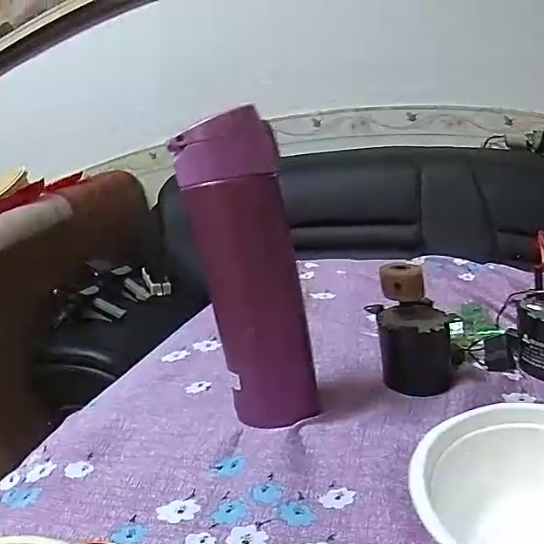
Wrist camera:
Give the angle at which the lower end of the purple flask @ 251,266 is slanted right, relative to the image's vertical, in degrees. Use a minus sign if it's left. 13
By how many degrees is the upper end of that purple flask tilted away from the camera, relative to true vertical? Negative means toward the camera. 7
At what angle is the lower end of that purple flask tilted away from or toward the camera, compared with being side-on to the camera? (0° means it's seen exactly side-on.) away by 9 degrees
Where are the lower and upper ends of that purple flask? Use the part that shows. 280,427 and 209,111
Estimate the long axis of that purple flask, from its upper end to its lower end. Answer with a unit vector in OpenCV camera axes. x=0.16, y=0.98, z=0.15
